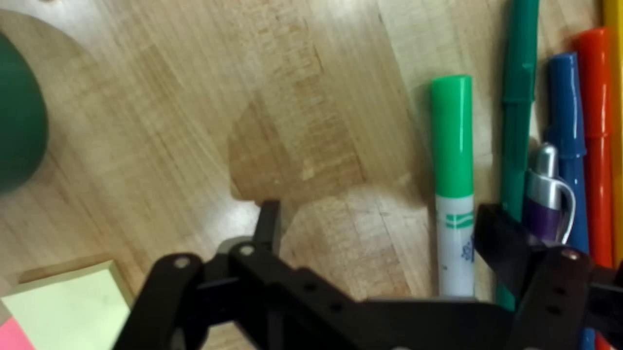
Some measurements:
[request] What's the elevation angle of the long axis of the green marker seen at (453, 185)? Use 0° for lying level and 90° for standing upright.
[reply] 1°.
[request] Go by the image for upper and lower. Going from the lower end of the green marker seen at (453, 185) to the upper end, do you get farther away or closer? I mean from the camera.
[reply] Closer.
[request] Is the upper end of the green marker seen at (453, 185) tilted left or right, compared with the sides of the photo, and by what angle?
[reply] Left by 1°.
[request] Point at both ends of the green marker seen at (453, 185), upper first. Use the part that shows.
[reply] (450, 75) and (456, 296)
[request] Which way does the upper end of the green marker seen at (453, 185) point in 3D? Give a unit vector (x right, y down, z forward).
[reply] (-0.14, -0.95, -0.29)
